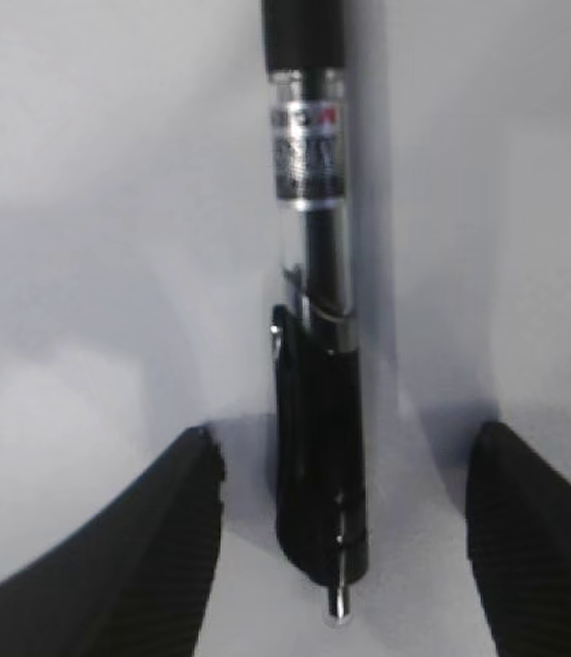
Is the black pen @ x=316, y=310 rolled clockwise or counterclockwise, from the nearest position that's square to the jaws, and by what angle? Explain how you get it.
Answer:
Ends: upper x=311, y=0; lower x=320, y=624
Axis, lower to upper (right, down, forward): x=-0.03, y=-0.95, z=-0.31
Fingers: x=0.05, y=-0.45, z=0.89
Result: 0°.
